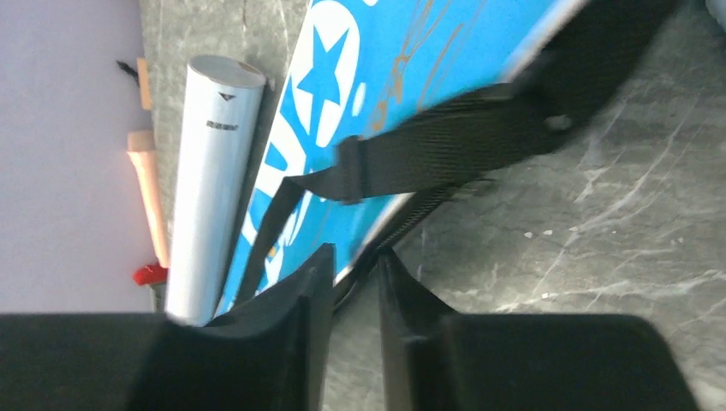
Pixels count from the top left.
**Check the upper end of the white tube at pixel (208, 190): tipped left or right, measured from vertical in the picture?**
Right.

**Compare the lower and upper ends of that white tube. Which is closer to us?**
Upper.

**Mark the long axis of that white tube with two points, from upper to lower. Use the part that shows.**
(230, 58) and (186, 325)

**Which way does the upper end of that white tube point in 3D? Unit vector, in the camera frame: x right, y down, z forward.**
(0.36, -0.75, -0.56)

